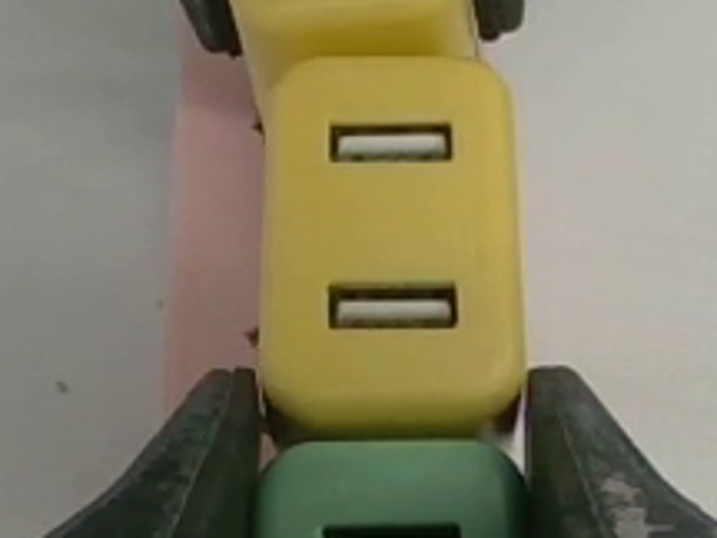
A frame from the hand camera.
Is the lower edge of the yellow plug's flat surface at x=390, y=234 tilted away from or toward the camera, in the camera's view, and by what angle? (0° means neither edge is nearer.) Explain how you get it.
Normal (right, down, forward): (-0.05, -0.42, -0.91)
Result: 26° toward the camera
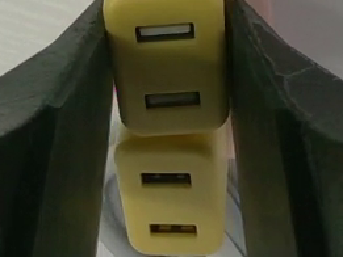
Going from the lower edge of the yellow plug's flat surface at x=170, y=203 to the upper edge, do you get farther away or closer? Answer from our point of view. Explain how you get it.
Normal (right, down, forward): (-0.04, 0.64, -0.76)
Result: Closer
